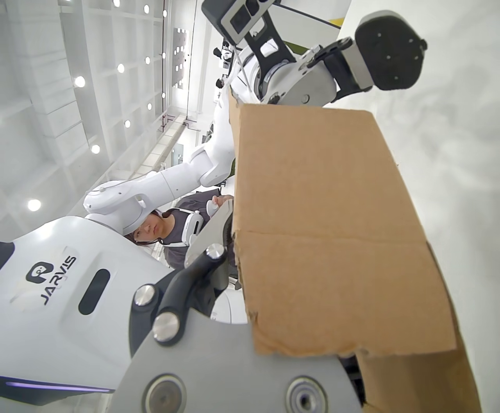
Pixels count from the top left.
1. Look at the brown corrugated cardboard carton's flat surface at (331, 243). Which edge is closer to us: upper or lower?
lower
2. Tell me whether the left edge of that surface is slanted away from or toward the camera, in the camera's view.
toward
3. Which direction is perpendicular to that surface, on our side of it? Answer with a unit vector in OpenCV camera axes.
x=0.10, y=-0.46, z=-0.88
